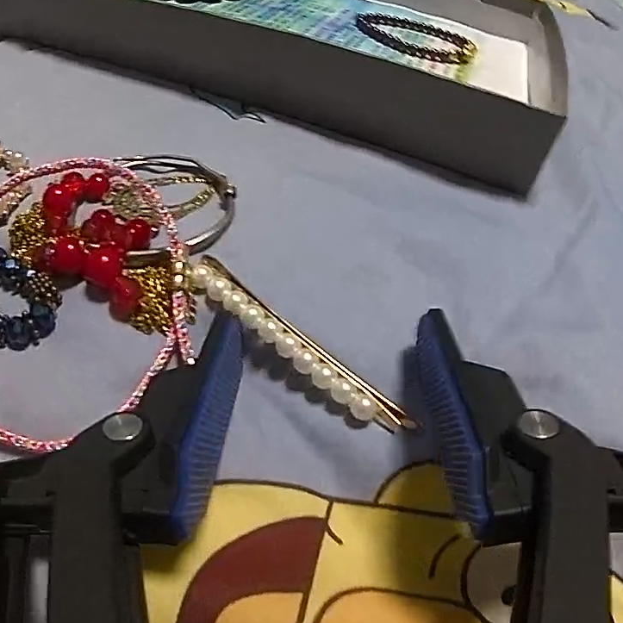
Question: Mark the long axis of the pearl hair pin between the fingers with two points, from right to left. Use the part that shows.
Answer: column 410, row 435 and column 193, row 263

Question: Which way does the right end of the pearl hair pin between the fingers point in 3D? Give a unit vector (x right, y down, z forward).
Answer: x=0.77, y=0.61, z=-0.17

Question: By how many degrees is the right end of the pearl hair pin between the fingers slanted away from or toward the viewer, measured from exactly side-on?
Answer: Toward by 9°.

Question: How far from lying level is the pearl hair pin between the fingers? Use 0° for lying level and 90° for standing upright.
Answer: 7°.

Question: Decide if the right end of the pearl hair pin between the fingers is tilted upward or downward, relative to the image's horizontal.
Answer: Down.

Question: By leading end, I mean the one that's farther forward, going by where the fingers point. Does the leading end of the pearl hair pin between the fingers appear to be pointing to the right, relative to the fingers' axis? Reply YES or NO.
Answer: NO

